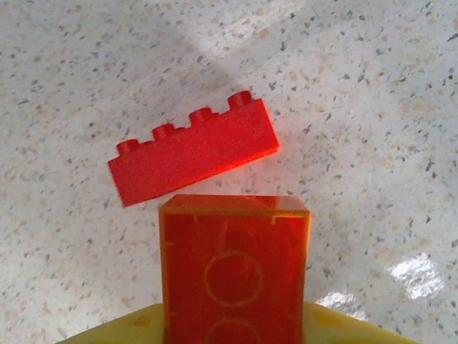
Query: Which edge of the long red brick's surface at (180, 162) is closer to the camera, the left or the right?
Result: The right edge
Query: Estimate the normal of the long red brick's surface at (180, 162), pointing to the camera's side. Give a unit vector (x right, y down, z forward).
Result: (-0.15, -0.02, -0.99)
